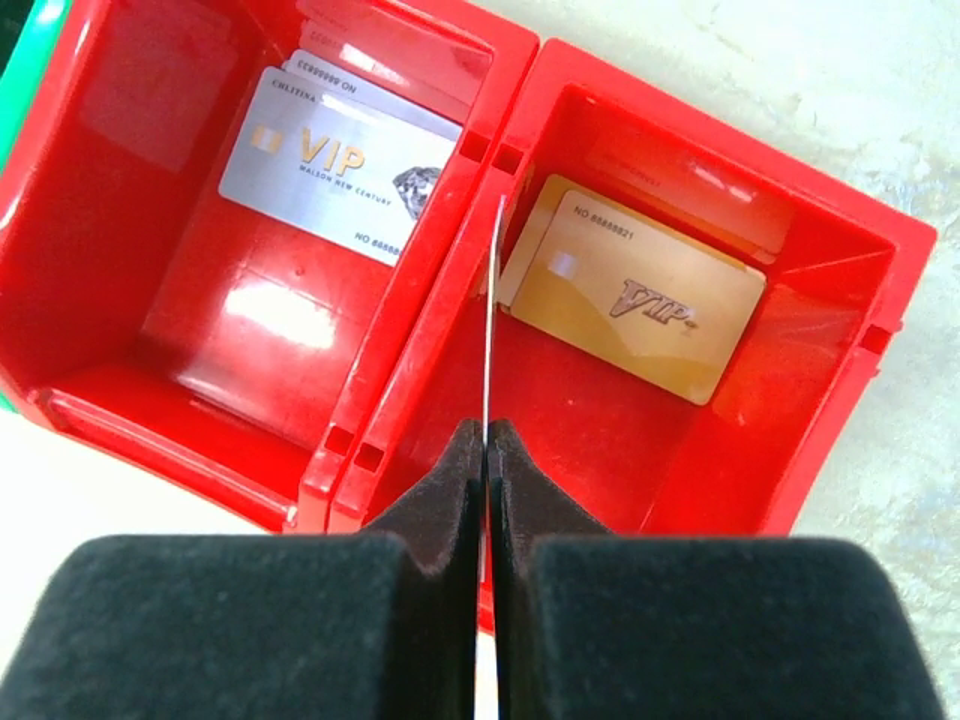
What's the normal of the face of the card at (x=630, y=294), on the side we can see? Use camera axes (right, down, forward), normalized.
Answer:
[-0.02, 0.06, -1.00]
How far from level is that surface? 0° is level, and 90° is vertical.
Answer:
2°
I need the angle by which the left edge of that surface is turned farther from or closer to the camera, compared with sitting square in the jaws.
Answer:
0°
